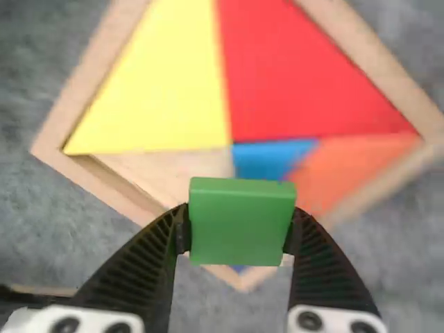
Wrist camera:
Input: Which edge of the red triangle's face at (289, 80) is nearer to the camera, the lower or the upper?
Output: upper
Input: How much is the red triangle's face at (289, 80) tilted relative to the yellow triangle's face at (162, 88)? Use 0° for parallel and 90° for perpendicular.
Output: 1°
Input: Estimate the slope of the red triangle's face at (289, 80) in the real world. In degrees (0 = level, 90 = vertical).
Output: 2°
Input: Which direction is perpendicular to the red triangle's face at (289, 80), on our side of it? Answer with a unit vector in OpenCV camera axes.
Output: [-0.02, 0.52, -0.85]
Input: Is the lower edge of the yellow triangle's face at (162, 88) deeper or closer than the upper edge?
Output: deeper
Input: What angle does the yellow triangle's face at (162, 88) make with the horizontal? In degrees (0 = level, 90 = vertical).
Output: 2°
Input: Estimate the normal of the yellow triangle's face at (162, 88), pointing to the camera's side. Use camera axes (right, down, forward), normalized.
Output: [-0.04, 0.52, -0.85]
